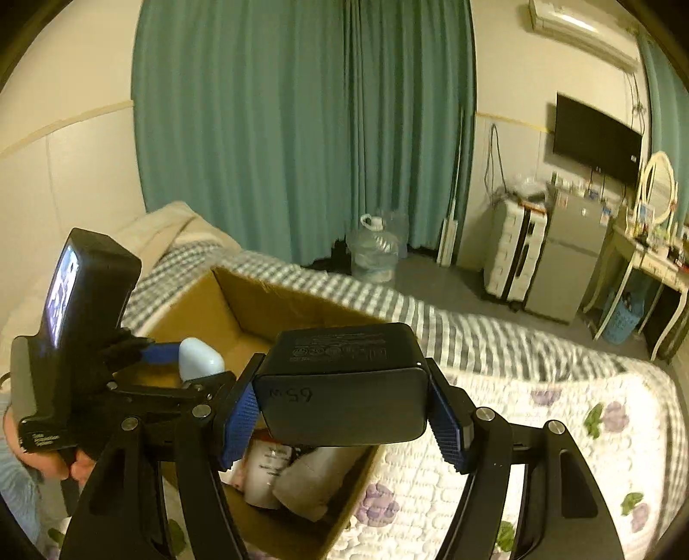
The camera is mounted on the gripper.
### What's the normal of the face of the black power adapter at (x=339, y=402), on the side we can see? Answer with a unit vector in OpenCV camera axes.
[-0.06, 0.24, -0.97]

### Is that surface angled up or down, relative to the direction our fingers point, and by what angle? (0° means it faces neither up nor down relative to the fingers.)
1 degree down.

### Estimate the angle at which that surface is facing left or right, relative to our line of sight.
5 degrees left.

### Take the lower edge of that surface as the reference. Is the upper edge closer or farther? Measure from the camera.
Closer.

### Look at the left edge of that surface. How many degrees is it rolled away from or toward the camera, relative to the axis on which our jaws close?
4 degrees away.

